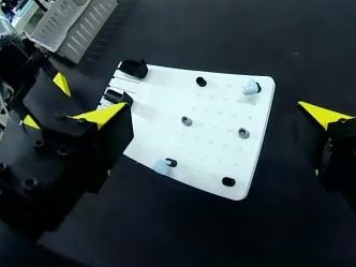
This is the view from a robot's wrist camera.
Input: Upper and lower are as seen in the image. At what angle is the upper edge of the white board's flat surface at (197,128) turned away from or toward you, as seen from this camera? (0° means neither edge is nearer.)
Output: 19 deg away
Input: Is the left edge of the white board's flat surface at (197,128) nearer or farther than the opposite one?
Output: farther
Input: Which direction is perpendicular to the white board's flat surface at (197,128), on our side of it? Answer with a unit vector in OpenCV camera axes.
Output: (-0.50, -0.27, -0.82)
